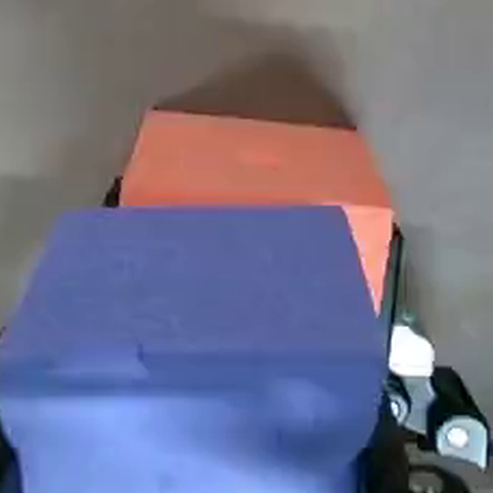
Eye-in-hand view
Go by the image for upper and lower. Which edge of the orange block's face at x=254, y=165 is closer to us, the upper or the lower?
The lower edge
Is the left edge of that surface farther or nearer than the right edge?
Nearer
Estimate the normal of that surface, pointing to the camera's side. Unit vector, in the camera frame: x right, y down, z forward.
[0.10, -0.90, -0.43]
